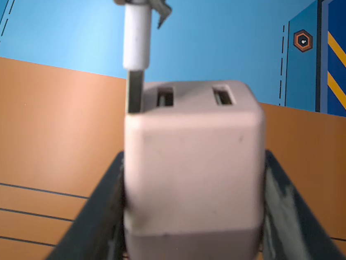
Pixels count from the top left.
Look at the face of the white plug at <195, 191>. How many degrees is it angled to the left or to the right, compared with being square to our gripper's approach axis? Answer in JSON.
{"direction": "right", "degrees": 5}

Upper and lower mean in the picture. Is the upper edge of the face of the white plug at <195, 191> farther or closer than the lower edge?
Closer.

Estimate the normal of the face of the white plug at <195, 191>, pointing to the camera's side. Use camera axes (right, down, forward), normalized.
x=-0.01, y=0.43, z=-0.90

